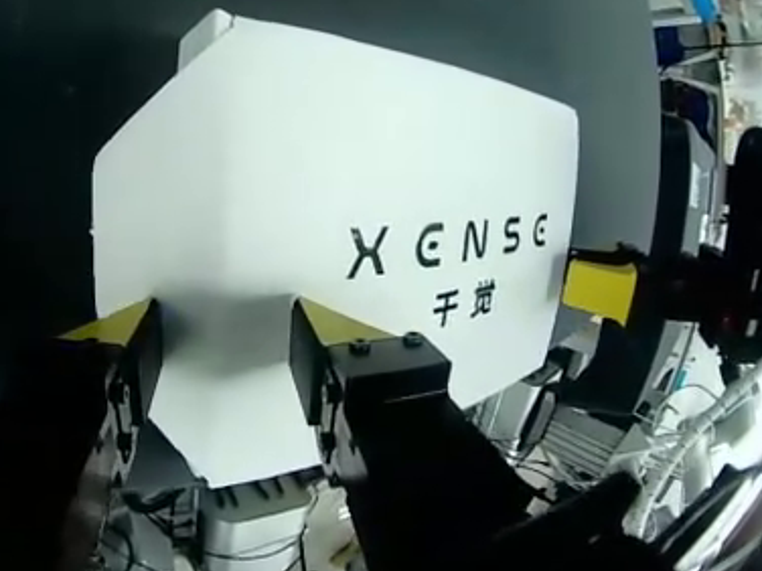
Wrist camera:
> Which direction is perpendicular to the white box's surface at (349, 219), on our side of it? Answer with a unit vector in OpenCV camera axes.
x=0.62, y=0.28, z=-0.73
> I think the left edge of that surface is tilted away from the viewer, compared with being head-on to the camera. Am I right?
Nope
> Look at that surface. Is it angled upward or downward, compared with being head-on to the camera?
Down
